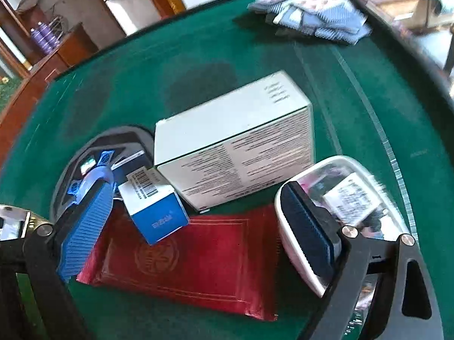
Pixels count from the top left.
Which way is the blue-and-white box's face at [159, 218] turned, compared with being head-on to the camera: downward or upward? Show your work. Normal (right, down, forward): (0.53, 0.45, -0.72)
Result: Downward.
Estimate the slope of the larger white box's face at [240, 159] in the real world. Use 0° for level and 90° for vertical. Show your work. Normal (right, down, forward): (0.23, 0.74, -0.63)
Up: (-0.30, -0.45, -0.84)
Result: 83 degrees.
